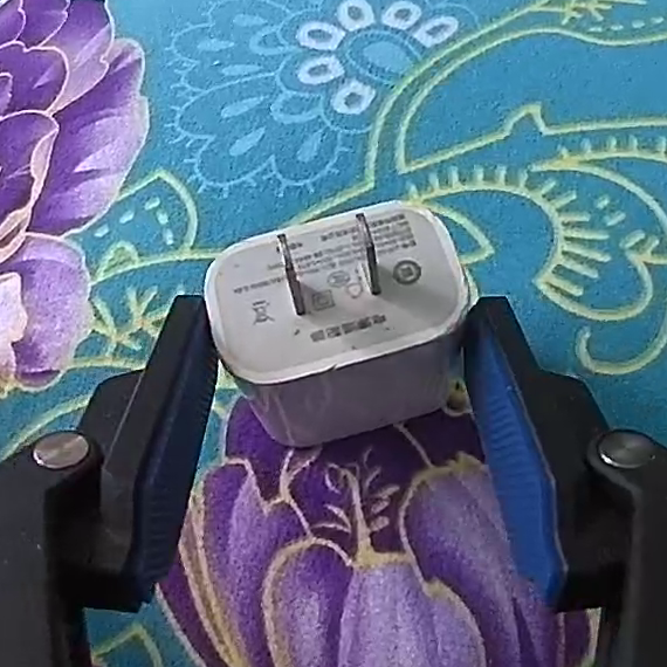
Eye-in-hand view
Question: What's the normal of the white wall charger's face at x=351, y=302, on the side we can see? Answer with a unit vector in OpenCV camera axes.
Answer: [-0.09, -0.31, -0.95]

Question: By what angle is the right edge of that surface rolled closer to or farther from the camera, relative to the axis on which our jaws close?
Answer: 5 degrees closer

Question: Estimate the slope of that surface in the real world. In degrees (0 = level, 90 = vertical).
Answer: 6 degrees

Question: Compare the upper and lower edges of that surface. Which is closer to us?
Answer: Lower

